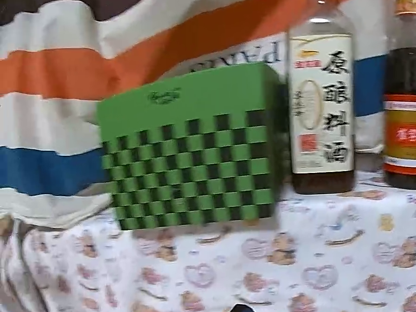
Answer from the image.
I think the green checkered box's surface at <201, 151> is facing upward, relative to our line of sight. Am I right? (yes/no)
no
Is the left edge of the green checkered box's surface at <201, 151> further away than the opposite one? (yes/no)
yes
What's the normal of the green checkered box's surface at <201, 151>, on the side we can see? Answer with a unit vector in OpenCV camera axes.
(-0.33, 0.20, -0.92)
